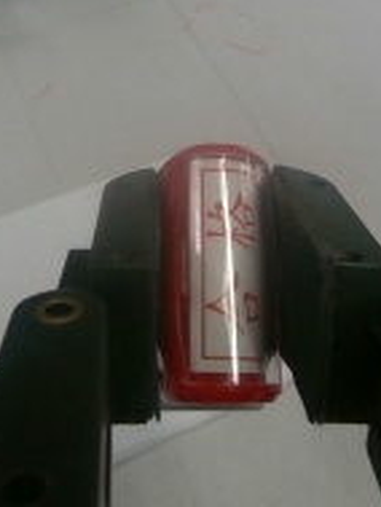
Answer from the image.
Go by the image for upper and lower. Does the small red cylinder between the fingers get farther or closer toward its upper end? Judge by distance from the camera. farther
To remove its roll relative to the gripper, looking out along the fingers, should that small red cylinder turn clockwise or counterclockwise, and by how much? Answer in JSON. {"turn": "CW", "degrees": 1}
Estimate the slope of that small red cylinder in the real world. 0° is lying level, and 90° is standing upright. 8°
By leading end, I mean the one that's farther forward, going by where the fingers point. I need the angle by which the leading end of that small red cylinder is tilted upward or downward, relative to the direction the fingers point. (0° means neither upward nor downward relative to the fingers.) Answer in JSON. {"direction": "up", "degrees": 49}
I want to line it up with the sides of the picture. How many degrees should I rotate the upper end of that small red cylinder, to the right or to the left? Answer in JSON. {"turn": "right", "degrees": 3}
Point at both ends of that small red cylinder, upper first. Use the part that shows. (209, 146) and (221, 404)
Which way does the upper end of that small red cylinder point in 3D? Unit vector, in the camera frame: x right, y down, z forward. x=-0.02, y=-0.96, z=0.29
